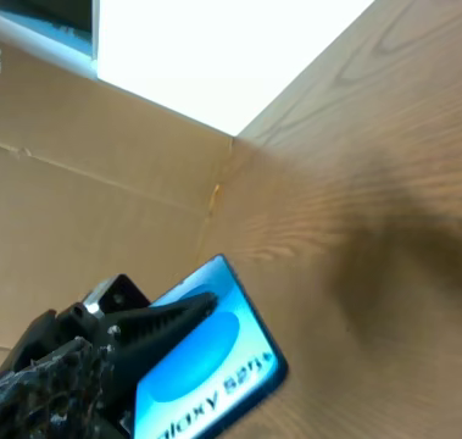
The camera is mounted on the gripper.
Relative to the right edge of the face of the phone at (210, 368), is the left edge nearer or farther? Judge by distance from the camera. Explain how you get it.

Normal (right, down, forward): (-0.57, -0.76, -0.30)
Result: farther

